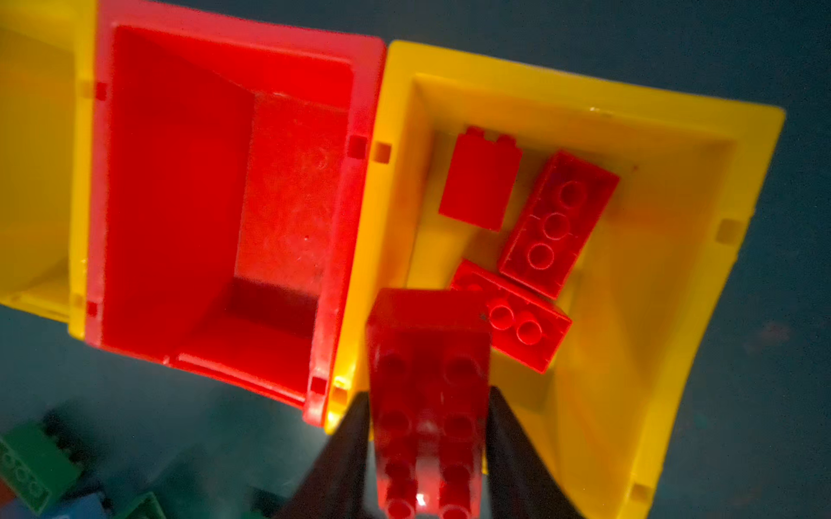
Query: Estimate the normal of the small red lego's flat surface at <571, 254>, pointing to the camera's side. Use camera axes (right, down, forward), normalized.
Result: [-0.14, 0.14, -0.98]
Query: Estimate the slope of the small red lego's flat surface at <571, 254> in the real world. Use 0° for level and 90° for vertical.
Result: 3°
